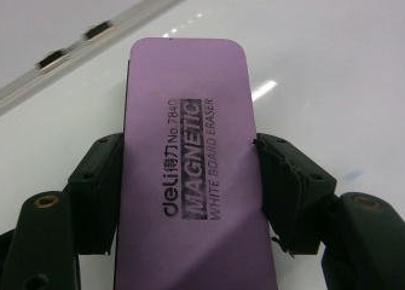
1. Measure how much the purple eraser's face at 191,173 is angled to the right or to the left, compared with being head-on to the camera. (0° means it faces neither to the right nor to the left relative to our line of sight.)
Right by 8 degrees
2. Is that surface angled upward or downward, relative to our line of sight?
Up
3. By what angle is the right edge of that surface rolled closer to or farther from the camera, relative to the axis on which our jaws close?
Farther by 2 degrees
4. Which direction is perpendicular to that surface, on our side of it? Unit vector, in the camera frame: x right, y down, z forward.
[0.16, -0.37, -0.91]
